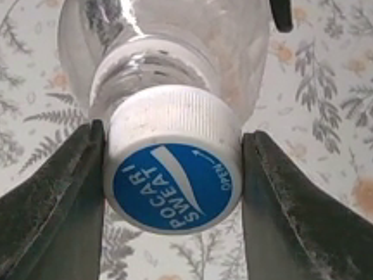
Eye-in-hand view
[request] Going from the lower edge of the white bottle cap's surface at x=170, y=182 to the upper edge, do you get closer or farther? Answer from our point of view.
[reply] closer
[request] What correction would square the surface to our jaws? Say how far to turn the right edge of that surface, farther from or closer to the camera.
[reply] 0°
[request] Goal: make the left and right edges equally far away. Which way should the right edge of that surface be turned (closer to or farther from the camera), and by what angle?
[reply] turn it 1° farther from the camera
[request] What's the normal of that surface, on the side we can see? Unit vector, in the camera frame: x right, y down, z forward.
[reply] (0.00, 0.62, -0.79)
